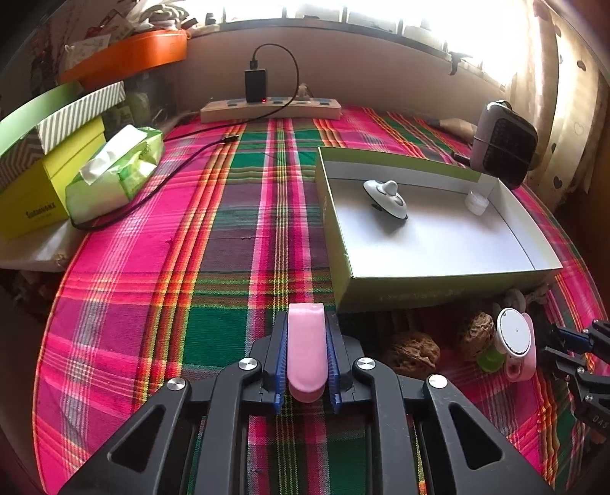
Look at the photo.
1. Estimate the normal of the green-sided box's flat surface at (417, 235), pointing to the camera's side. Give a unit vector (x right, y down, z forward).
[0.06, -0.66, -0.75]
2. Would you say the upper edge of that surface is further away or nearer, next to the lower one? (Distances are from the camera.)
further away
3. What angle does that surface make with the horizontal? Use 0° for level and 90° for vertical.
1°
